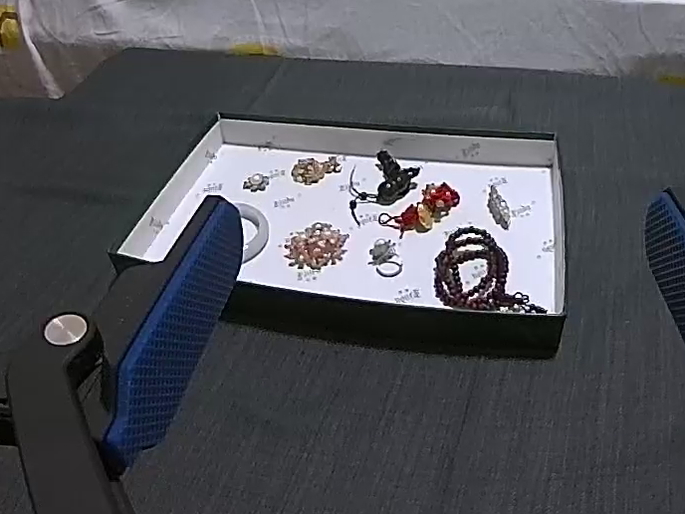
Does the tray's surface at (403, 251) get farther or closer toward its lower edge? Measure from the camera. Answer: closer
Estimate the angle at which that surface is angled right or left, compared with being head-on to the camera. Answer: left by 4 degrees
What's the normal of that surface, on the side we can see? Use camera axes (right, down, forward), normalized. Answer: x=-0.11, y=-0.71, z=-0.70
